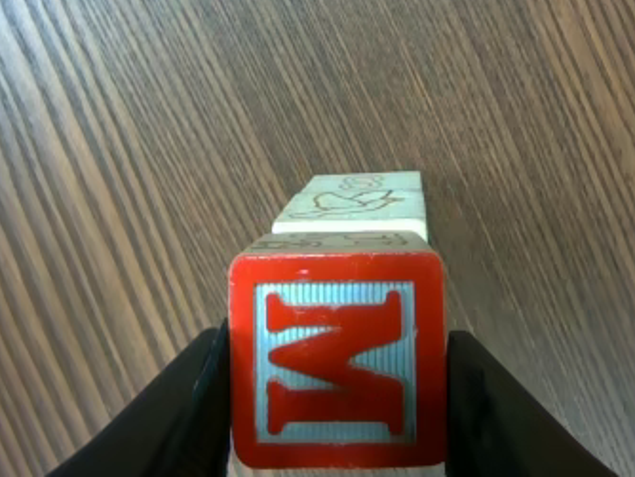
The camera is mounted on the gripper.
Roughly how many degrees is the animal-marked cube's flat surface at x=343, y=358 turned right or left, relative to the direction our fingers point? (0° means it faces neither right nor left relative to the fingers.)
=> Left by 4°
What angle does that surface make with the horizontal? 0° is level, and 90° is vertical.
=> 4°
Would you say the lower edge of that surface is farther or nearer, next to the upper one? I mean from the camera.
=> Farther
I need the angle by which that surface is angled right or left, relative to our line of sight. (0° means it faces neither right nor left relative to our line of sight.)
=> Left by 4°
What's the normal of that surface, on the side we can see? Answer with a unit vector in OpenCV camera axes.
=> x=-0.10, y=0.24, z=-0.97
